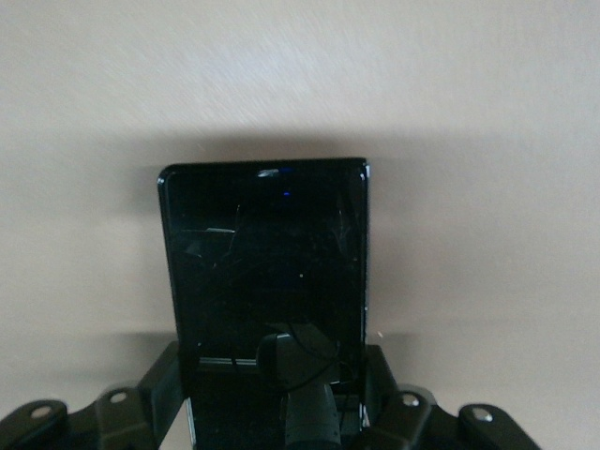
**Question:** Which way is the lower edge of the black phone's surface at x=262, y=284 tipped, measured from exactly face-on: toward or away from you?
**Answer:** Away

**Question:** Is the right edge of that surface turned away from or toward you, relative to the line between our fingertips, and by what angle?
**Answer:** 2° toward

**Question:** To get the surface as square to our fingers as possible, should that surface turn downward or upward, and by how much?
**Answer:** Turn it 7° up

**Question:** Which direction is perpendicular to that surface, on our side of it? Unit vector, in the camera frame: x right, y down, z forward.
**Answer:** x=-0.03, y=0.24, z=-0.97

